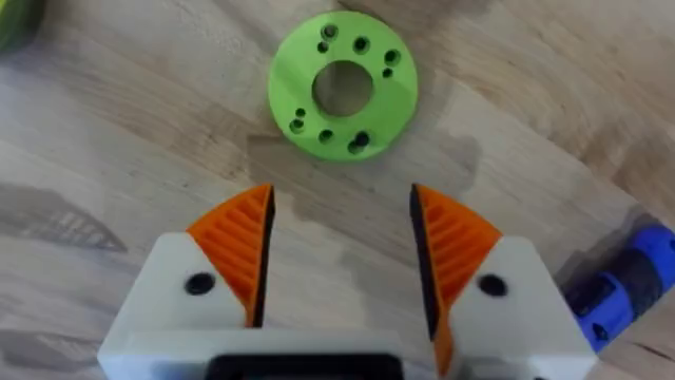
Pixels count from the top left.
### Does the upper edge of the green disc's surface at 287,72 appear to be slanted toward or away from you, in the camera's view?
toward

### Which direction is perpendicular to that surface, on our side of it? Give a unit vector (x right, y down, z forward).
x=0.02, y=0.43, z=-0.90

